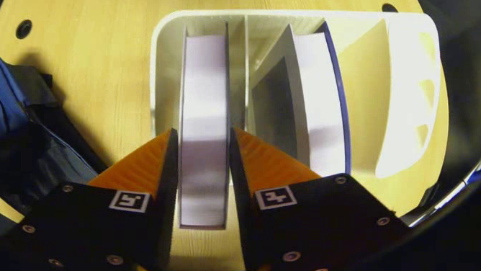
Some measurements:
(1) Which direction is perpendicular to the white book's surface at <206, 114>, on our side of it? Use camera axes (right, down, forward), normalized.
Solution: [0.15, 0.00, -0.99]
